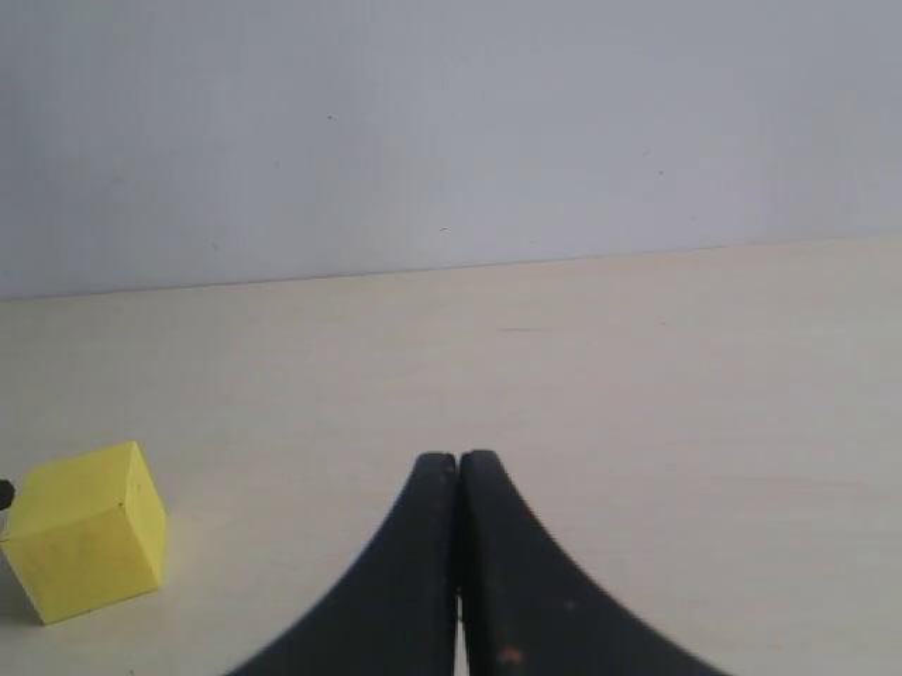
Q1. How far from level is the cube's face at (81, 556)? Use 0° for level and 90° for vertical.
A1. 84 degrees

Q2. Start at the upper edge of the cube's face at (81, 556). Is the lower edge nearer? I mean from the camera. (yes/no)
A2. No

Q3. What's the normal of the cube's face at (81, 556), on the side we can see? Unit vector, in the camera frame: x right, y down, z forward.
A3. x=0.27, y=0.36, z=-0.89

